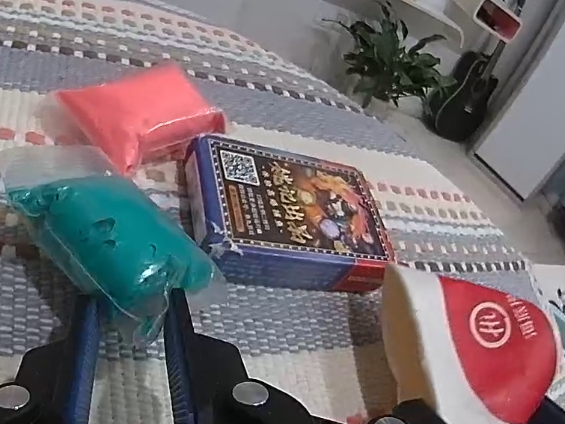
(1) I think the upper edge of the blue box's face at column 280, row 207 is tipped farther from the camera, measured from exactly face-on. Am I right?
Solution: Yes.
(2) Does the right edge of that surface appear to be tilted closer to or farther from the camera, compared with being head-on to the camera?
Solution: Farther.
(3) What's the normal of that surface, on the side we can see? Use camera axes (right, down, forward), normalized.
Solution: [0.47, -0.61, -0.63]
